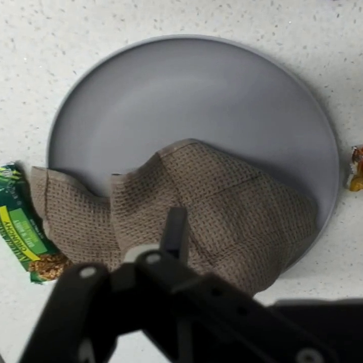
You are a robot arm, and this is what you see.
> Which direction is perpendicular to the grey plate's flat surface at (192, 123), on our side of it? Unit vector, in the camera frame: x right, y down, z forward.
x=-0.12, y=0.46, z=-0.88
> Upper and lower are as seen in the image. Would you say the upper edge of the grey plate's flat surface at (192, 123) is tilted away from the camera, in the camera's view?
no
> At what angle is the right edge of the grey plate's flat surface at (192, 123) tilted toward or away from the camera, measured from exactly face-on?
6 degrees toward
